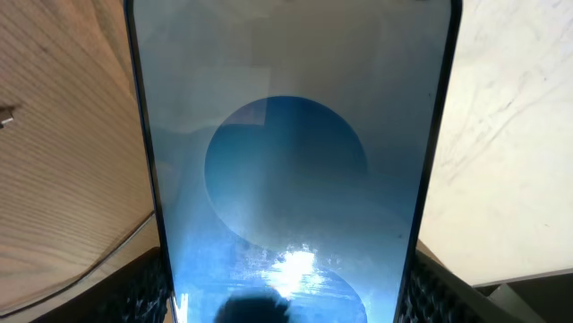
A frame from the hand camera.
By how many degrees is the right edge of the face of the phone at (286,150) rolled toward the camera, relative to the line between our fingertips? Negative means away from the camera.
1
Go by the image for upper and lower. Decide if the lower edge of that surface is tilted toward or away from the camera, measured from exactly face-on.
Away.
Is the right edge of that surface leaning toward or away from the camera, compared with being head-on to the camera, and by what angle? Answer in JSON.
{"direction": "toward", "degrees": 1}
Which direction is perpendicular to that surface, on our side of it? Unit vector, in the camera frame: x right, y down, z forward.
[-0.02, 0.31, -0.95]
